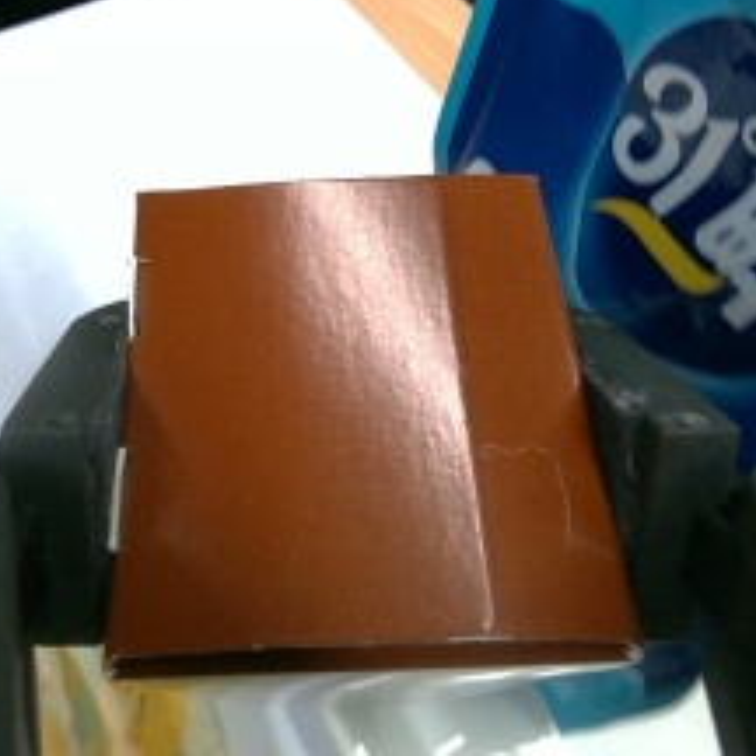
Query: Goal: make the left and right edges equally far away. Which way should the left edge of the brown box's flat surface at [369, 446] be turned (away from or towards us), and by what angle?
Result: Turn it 3° away from us.
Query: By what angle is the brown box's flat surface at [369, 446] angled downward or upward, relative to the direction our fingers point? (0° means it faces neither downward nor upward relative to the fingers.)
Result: 45° upward.
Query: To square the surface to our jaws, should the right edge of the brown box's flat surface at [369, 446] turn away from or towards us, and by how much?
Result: Turn it 3° away from us.
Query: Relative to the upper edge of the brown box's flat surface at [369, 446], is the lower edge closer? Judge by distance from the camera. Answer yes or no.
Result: Yes.
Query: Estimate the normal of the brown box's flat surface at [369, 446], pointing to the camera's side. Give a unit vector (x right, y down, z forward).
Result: (0.06, -0.41, -0.91)
